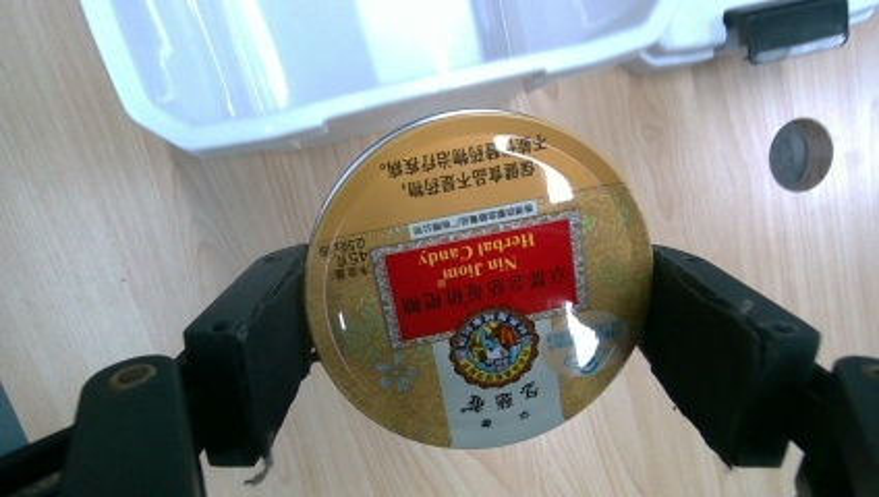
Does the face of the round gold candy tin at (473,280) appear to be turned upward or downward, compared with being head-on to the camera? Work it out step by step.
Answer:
Normal (right, down, forward): (0.10, 0.20, -0.97)
Result: downward
